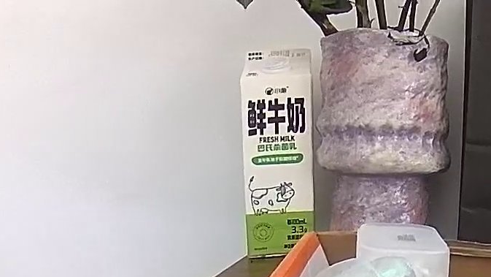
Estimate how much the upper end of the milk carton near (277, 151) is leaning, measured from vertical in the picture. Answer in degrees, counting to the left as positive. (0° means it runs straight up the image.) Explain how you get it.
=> Ends: upper (275, 49); lower (282, 255)
Result: 2
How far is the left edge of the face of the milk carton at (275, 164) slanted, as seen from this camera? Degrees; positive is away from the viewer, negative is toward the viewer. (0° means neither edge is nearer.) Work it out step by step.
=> Normal (right, down, forward): (-0.12, -0.02, -0.99)
Result: 4
